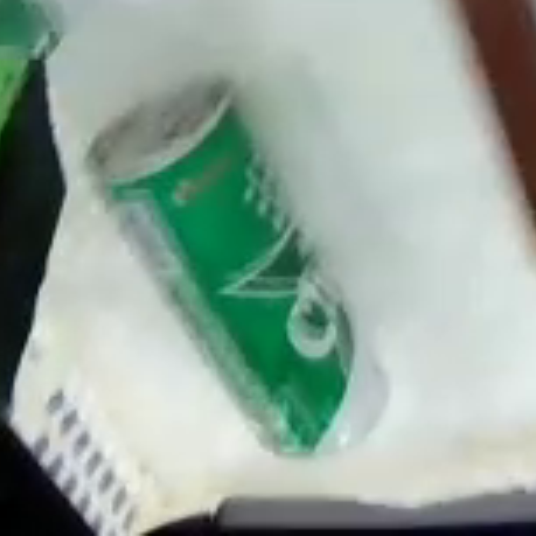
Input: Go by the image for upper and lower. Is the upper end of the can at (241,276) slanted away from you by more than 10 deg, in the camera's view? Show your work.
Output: Ends: upper (145,102); lower (343,446)
Axis, lower to upper (right, down, forward): (-0.42, -0.78, -0.47)
Result: No
